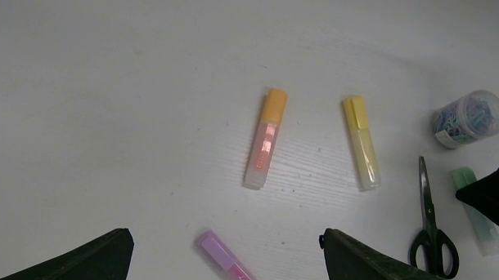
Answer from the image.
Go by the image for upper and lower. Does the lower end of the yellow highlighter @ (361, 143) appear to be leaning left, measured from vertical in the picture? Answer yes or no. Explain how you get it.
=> Ends: lower (372, 189); upper (351, 95)
Result: No.
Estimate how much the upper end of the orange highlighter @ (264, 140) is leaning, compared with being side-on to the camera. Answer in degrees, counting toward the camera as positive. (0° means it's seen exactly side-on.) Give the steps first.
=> Ends: upper (277, 89); lower (252, 189)
Axis, lower to upper (right, down, forward): [0.23, -0.94, 0.27]
Result: -16
